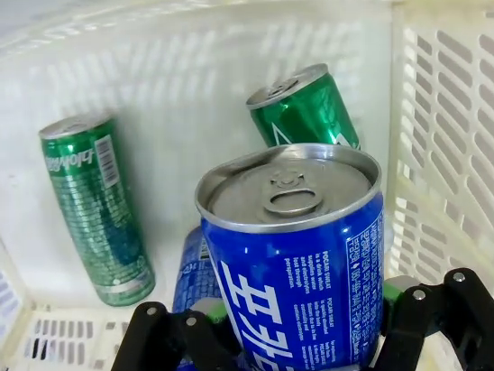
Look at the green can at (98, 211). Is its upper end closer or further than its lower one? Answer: Closer.
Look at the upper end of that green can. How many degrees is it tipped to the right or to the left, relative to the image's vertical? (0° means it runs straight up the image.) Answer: To the left by 18°.
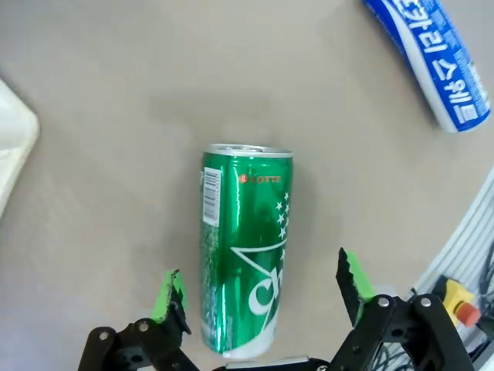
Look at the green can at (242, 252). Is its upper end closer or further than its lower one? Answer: Closer.
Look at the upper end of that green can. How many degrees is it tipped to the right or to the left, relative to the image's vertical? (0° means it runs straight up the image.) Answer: 0°.
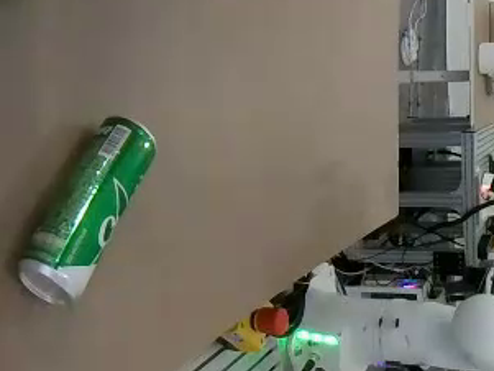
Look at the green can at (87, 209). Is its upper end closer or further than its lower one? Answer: Further.
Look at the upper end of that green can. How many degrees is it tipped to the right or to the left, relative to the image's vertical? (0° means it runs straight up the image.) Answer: To the right by 28°.
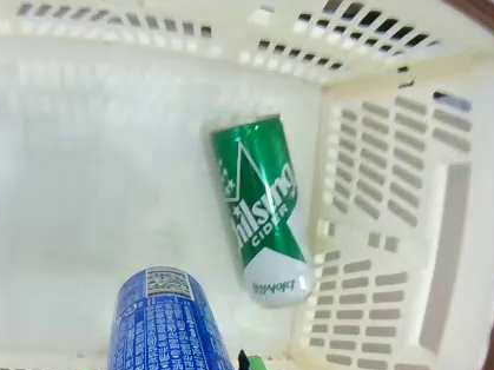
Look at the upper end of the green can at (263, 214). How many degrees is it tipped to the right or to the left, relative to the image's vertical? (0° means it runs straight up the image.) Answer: To the left by 13°.
